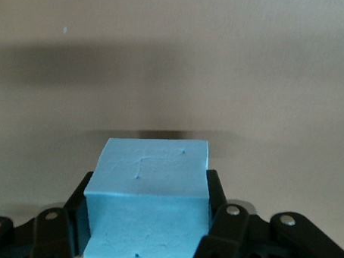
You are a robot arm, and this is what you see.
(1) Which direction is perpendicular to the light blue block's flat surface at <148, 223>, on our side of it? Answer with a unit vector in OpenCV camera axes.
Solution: x=-0.05, y=0.42, z=-0.91
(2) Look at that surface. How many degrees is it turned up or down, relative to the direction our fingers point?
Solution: 8° down.
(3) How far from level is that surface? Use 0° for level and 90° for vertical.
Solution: 4°.
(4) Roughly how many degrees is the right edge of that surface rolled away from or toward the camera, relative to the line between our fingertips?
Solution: 3° toward the camera.
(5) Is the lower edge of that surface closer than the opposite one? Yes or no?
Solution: No.
